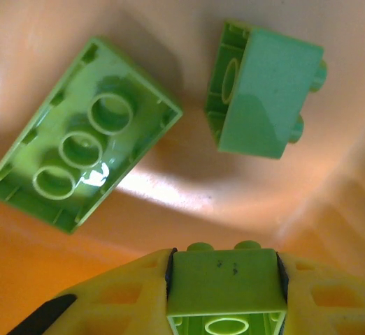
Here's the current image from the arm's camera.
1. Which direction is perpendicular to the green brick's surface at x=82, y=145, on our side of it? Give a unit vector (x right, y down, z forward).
(0.05, 0.49, -0.87)
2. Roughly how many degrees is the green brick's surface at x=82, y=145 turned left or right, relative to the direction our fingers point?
11° right.
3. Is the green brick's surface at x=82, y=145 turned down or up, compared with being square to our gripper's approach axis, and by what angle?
3° down.
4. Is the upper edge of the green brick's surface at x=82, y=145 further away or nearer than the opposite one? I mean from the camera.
Nearer.
